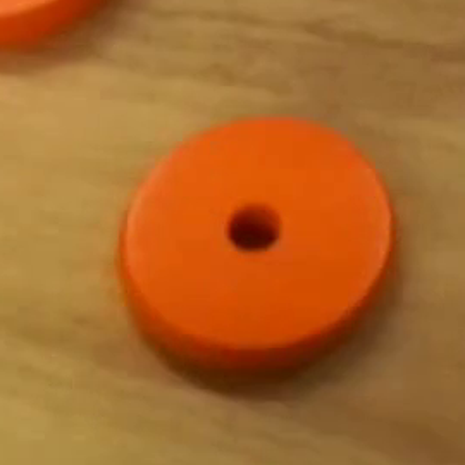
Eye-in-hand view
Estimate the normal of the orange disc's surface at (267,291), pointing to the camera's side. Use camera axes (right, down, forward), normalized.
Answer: [0.01, -0.38, -0.92]
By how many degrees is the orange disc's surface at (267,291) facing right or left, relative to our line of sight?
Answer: Right by 2°.
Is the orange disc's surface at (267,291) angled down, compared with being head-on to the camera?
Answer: No.
